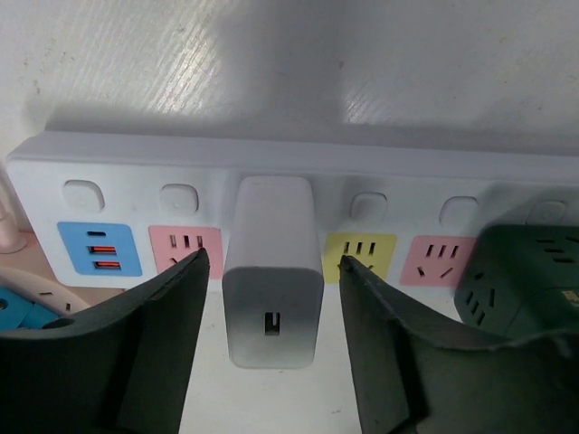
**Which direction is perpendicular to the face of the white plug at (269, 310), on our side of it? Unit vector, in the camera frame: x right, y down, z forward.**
(0.05, 0.56, -0.83)

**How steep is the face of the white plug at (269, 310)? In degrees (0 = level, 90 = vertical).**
2°

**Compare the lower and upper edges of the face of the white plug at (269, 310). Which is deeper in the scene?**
the lower edge

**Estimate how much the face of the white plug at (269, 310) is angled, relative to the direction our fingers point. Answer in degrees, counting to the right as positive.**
4

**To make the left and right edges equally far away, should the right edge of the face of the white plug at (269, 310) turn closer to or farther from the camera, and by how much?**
turn it closer to the camera by 1°

